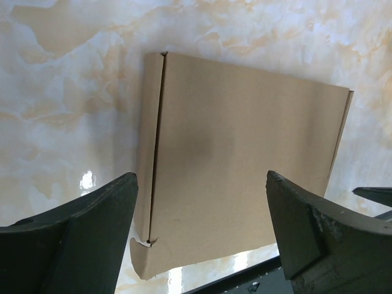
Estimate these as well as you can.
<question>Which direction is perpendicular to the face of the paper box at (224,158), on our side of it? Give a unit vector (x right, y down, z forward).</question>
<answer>[0.45, 0.27, -0.85]</answer>
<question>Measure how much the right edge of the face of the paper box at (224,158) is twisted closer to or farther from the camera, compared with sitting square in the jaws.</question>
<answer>28° farther</answer>
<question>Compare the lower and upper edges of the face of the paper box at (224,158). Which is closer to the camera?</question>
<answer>upper</answer>
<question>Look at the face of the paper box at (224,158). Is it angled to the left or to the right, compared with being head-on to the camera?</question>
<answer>right</answer>
